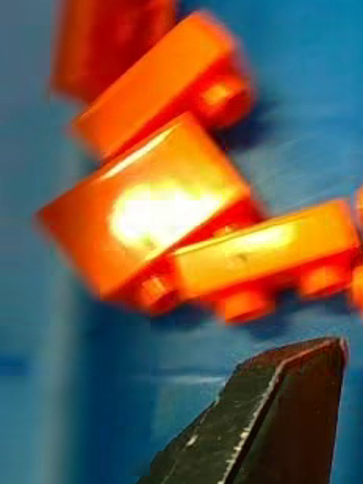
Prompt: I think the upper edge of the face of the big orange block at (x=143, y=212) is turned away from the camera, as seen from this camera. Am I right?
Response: Yes.

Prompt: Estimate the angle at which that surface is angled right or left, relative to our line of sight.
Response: 20 deg left.

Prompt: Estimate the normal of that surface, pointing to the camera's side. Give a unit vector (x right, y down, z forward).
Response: (-0.29, -0.32, -0.91)

